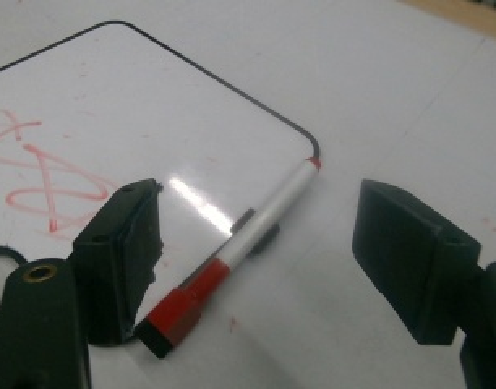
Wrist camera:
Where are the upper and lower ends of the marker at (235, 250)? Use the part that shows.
(318, 160) and (147, 346)
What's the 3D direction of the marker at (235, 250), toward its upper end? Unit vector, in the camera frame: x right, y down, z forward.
[0.61, -0.60, 0.52]
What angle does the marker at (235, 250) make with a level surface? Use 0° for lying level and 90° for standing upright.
2 degrees
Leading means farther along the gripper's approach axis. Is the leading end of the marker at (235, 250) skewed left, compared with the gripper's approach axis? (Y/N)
N
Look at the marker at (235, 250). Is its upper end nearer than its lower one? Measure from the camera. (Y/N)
N
